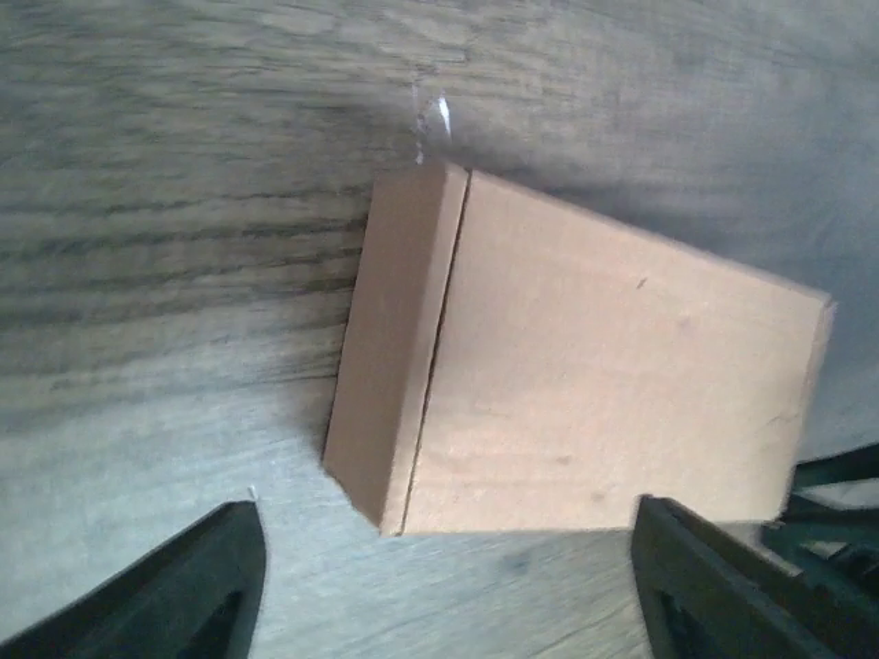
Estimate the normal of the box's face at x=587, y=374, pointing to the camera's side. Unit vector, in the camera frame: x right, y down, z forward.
[0.47, 0.16, -0.87]
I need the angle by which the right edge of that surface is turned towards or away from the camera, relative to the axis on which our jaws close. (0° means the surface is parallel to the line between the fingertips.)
29° away
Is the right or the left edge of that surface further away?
Right
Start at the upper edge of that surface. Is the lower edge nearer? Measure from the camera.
No
